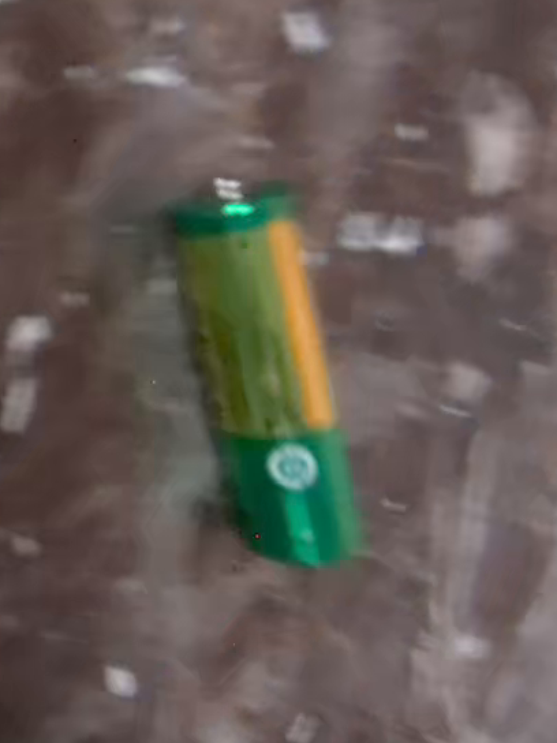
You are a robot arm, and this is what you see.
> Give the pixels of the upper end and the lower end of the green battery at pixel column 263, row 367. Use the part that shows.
column 226, row 181 and column 303, row 566
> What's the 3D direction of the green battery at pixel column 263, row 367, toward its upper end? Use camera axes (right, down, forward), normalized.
(-0.14, -0.94, -0.33)
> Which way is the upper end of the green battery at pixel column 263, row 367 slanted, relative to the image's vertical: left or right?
Left.
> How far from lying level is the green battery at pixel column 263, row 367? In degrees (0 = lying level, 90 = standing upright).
1 degree.
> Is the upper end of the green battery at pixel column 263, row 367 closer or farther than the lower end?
Closer.
